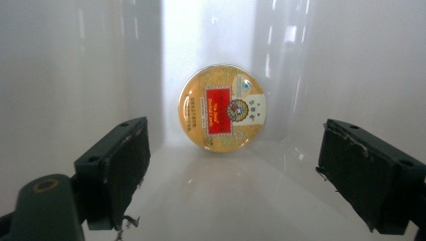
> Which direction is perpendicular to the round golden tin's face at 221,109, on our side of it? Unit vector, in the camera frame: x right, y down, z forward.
(0.04, 0.24, -0.97)
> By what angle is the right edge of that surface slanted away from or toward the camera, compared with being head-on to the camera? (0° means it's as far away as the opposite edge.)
Away by 4°.
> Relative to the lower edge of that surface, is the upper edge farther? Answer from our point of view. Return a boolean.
False
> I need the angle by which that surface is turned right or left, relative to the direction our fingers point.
Right by 2°.
